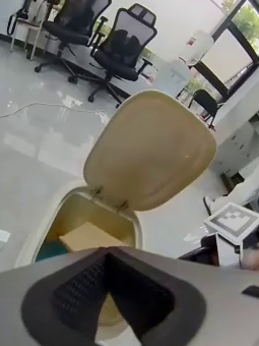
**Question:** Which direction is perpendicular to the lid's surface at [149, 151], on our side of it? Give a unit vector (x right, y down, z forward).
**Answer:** (-0.05, 0.55, -0.84)

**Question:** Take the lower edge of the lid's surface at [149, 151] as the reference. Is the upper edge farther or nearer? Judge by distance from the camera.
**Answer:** Nearer.

